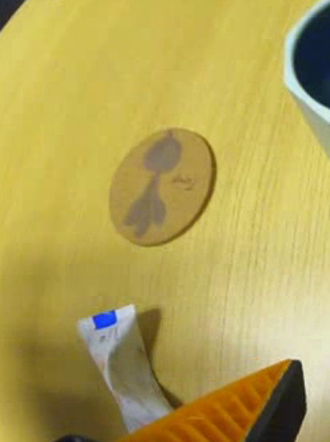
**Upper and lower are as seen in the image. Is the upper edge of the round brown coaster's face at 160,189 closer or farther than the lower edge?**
Farther

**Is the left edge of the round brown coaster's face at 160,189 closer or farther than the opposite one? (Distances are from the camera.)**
Farther

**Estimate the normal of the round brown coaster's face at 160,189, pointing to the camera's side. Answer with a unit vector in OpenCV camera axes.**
[-0.57, -0.29, -0.77]

